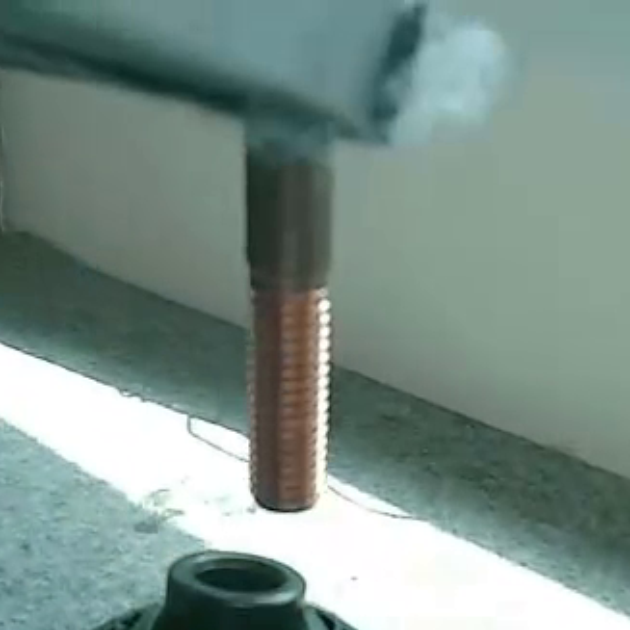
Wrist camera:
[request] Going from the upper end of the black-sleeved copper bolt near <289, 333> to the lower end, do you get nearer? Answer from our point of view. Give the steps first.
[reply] Ends: lower <287, 509>; upper <291, 145>
Axis, upper to lower (right, down, forward): x=-0.02, y=0.97, z=0.23
Result: No.
